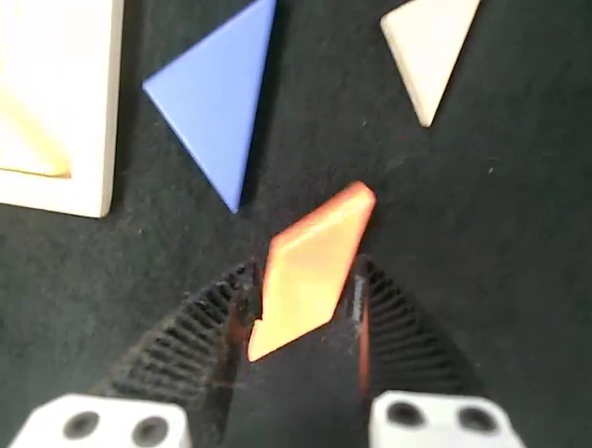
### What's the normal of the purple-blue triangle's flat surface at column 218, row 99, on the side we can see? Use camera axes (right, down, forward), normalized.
[0.08, 0.29, -0.95]

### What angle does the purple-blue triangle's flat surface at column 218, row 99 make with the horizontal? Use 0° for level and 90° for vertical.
2 degrees.

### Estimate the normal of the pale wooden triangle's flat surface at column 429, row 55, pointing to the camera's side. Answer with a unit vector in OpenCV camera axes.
[-0.04, 0.25, -0.97]

